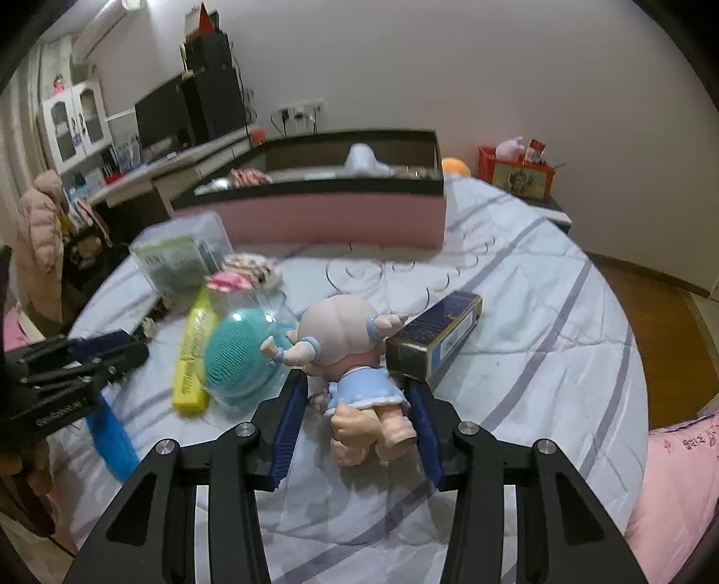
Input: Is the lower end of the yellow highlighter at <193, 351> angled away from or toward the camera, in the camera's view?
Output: toward
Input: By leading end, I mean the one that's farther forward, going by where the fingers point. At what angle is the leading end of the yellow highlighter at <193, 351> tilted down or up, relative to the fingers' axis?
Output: 32° up
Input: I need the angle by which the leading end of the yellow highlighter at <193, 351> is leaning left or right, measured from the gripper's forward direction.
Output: 13° left
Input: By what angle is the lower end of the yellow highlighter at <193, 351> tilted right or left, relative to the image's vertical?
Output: 11° left
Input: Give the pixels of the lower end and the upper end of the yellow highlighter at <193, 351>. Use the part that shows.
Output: <184, 414> and <208, 288>
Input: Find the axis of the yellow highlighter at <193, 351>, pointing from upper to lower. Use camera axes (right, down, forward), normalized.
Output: [0.20, 0.67, -0.71]
